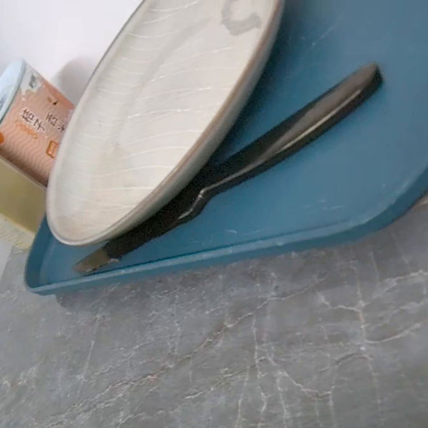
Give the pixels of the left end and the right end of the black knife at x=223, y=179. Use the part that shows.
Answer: x=78, y=274 and x=381, y=75
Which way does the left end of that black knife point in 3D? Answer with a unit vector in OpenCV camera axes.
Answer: [-0.74, 0.41, 0.53]
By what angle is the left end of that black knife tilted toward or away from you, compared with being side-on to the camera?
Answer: away by 33 degrees
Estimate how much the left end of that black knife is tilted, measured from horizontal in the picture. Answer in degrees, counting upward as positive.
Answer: -33
